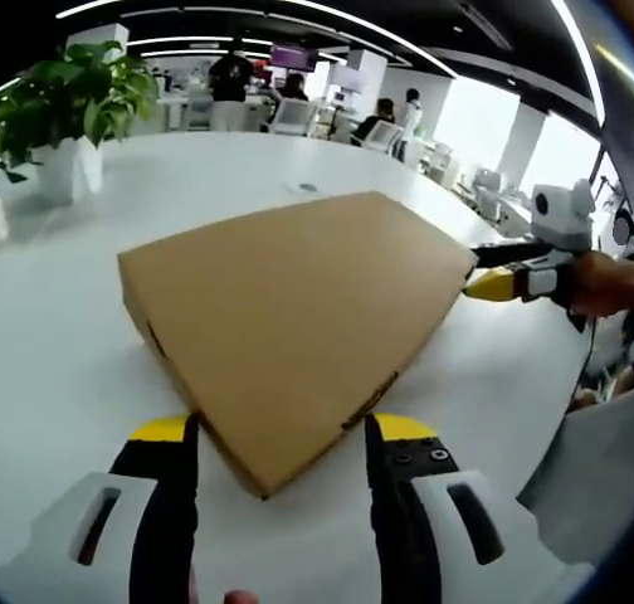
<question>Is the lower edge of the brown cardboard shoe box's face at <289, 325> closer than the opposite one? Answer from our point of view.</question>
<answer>yep</answer>
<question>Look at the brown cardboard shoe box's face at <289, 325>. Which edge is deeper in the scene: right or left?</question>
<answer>right</answer>
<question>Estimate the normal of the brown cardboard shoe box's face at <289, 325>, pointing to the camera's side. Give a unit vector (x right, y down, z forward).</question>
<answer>(0.26, -0.67, -0.69)</answer>
